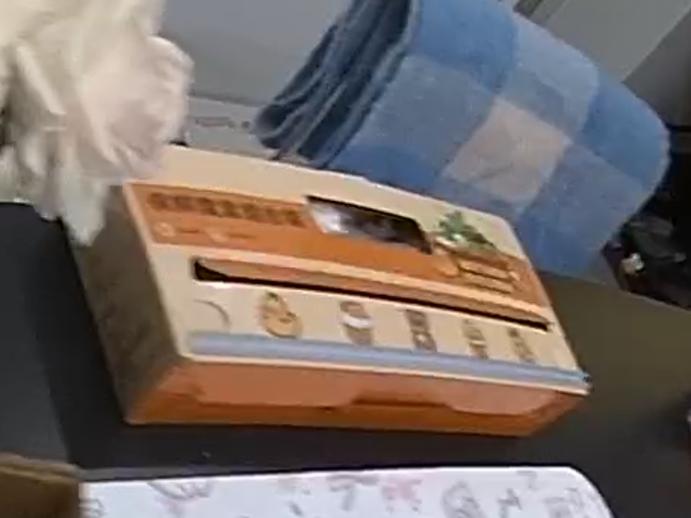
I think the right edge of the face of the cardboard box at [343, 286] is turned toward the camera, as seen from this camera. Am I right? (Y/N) N
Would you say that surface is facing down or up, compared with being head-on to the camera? Up.
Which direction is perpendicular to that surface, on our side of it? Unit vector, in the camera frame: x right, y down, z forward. (0.58, -0.58, -0.57)
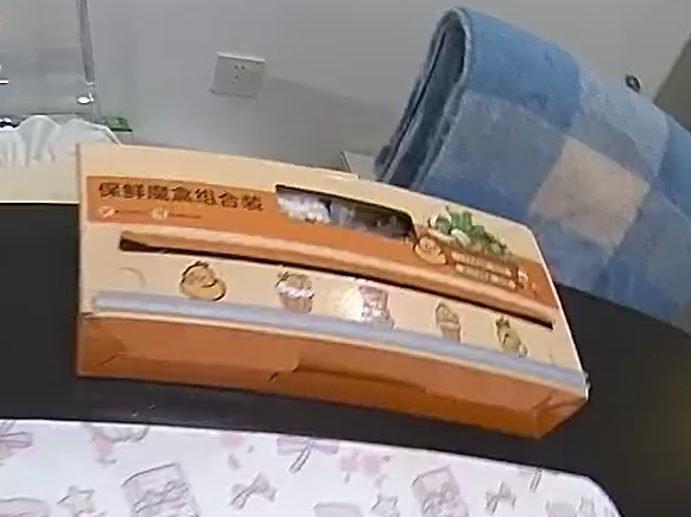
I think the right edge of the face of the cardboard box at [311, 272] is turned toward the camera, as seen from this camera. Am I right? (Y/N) N
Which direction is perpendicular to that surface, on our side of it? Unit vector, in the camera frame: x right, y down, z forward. (0.37, -0.62, -0.69)
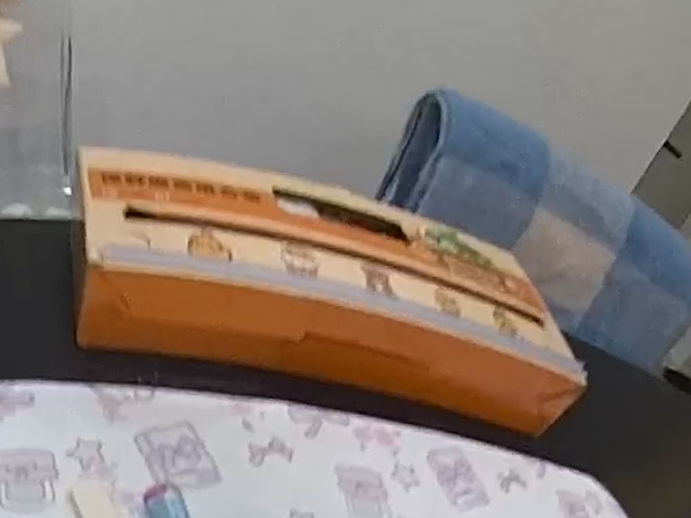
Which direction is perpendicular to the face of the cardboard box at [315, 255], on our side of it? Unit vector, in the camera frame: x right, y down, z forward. (0.40, -0.77, -0.50)
